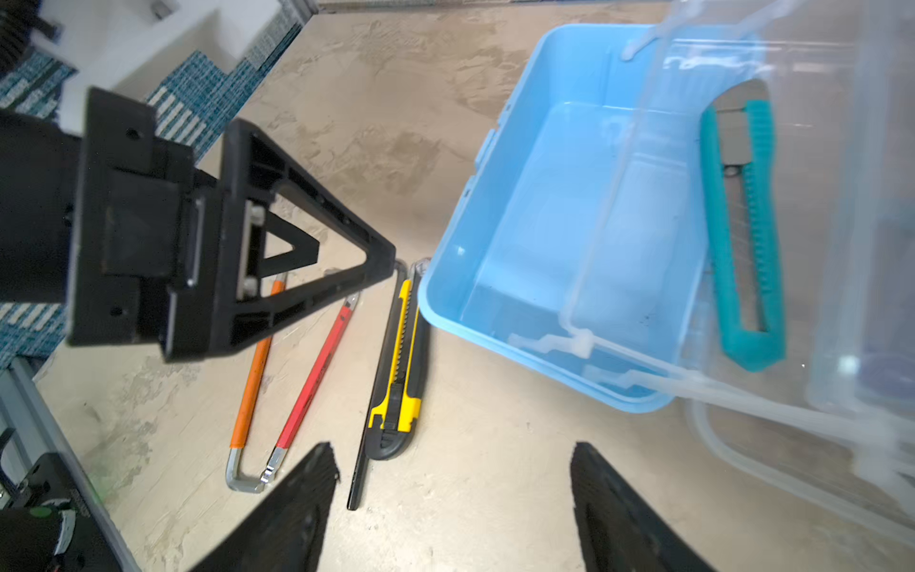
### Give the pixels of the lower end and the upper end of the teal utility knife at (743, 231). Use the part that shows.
(750, 371) and (736, 84)

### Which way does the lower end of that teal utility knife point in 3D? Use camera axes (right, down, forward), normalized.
x=-0.20, y=0.94, z=-0.27

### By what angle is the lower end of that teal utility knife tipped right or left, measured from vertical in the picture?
right by 3 degrees

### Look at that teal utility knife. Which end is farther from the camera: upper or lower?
the upper end

